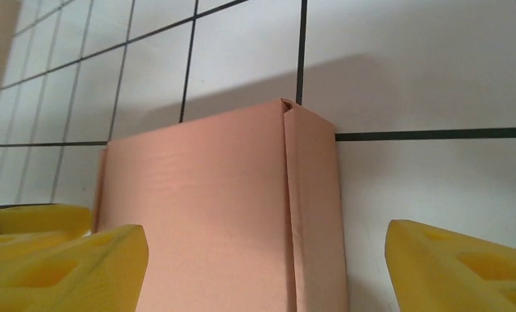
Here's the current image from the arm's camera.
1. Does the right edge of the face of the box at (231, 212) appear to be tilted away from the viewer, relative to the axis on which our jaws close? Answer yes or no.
no
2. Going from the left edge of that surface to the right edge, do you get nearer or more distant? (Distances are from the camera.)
nearer
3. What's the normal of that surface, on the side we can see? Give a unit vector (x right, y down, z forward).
[-0.61, -0.11, -0.79]
